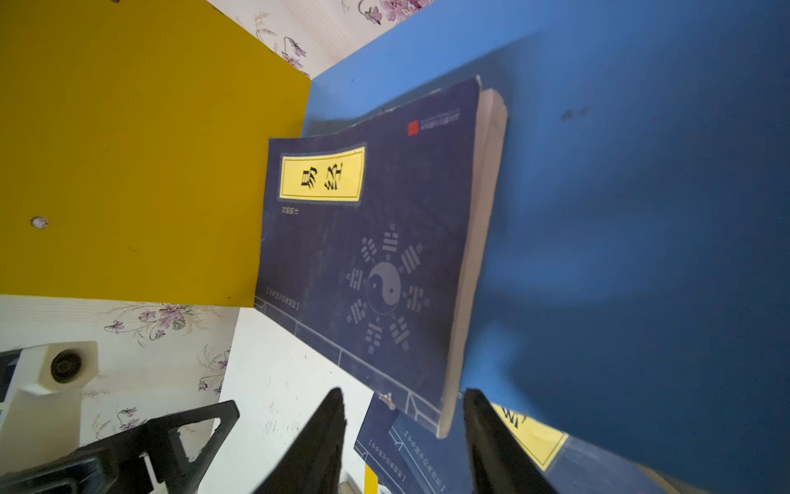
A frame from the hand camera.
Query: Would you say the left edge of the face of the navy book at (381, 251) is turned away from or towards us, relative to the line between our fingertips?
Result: away
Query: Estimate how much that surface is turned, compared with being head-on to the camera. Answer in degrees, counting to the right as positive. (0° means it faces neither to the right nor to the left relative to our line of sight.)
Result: -45
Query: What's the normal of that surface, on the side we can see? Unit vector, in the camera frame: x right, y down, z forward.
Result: [-0.67, -0.10, -0.73]
